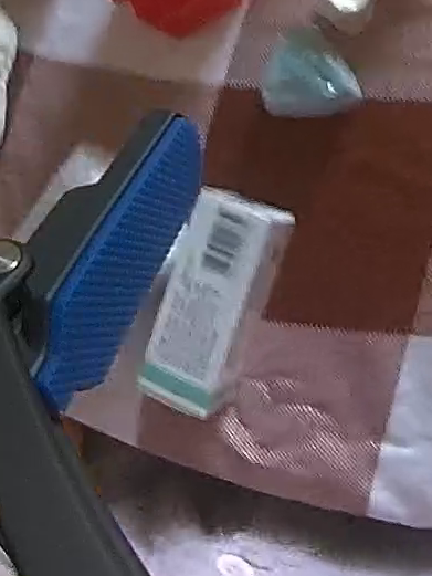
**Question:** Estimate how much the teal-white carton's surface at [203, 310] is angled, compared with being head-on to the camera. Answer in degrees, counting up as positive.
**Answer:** -8

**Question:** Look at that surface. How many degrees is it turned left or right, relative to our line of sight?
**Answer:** Left by 21°.

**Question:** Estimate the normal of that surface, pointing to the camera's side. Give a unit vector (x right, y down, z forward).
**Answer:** x=-0.33, y=0.09, z=-0.94

